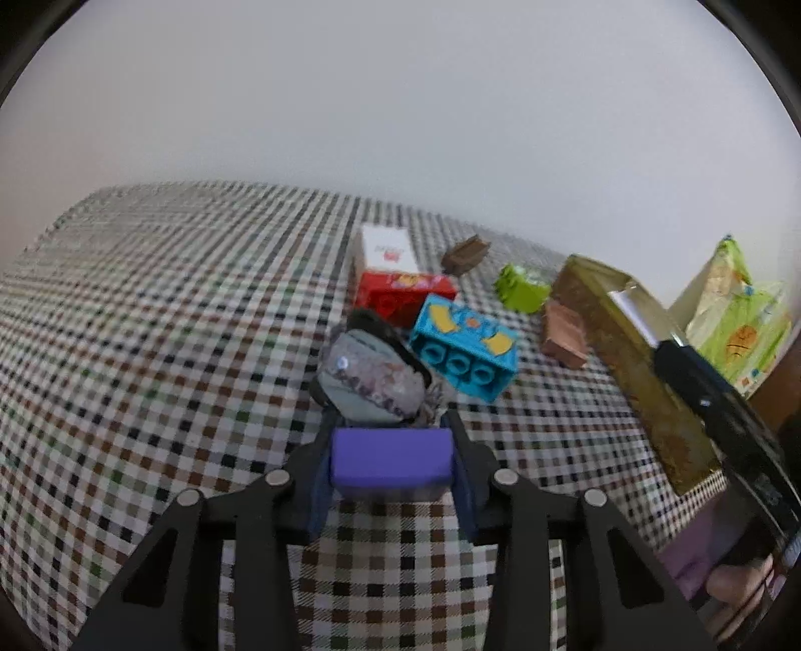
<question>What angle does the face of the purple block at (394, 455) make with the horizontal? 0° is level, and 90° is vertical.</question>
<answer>15 deg</answer>
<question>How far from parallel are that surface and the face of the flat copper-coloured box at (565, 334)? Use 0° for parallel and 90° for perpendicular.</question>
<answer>14 deg</answer>
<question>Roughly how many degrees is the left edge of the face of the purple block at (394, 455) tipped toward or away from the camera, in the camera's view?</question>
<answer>toward the camera by 3 deg</answer>
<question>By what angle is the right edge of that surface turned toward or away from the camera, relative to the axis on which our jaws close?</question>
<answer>away from the camera by 2 deg</answer>
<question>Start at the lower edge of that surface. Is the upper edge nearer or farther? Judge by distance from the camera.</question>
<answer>farther</answer>
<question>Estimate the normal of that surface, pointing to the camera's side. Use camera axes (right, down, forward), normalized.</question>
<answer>[0.07, -0.62, -0.78]</answer>
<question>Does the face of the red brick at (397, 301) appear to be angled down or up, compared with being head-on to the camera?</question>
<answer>down</answer>
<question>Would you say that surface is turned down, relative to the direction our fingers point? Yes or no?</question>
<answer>yes</answer>
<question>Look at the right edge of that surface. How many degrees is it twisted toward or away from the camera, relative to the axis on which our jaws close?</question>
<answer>away from the camera by 17 deg</answer>
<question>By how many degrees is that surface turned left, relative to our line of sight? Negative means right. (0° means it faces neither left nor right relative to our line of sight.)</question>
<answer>-20</answer>
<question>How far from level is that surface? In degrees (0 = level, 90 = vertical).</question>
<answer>75 deg</answer>
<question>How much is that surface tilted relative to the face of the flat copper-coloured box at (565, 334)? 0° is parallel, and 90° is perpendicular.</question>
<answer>75 deg</answer>
